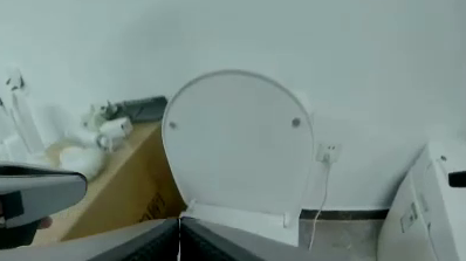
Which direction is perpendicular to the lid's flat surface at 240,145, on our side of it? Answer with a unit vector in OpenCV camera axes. x=-0.15, y=0.48, z=-0.87
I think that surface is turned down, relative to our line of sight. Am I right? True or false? True.
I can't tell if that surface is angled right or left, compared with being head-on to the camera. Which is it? Left.
